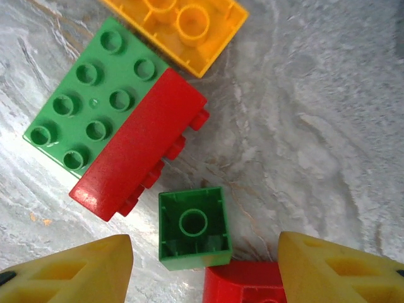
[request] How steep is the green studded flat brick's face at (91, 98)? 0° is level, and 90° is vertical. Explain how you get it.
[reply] Normal (right, down, forward): [0.02, 0.15, -0.99]
Up: [0.04, 0.18, -0.98]
Result: 2 degrees
